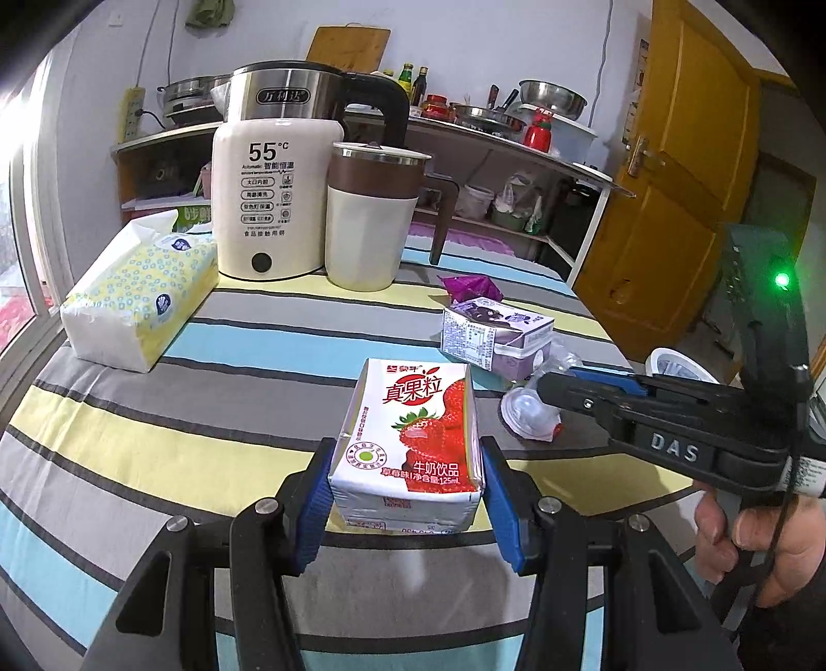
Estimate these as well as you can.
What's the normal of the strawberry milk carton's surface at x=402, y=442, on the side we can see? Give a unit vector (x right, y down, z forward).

(0.03, -0.84, -0.54)

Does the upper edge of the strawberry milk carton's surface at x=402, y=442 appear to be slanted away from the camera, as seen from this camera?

yes

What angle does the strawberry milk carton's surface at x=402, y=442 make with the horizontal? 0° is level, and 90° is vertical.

10°

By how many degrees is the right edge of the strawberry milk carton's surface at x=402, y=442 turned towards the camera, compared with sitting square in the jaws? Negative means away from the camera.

-1

